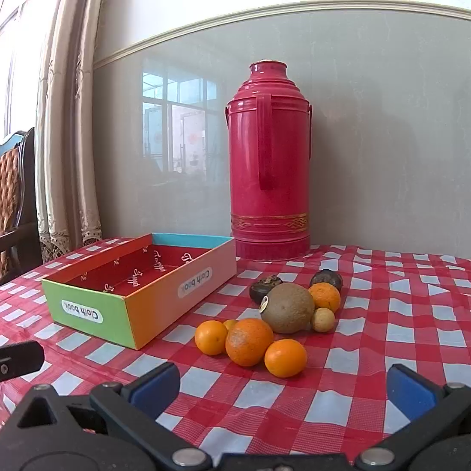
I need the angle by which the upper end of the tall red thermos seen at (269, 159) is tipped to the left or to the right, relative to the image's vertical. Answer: To the left by 2 degrees
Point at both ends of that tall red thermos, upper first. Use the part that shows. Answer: (265, 59) and (274, 260)
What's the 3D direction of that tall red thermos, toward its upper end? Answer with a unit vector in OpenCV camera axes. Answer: x=-0.08, y=-0.97, z=-0.23
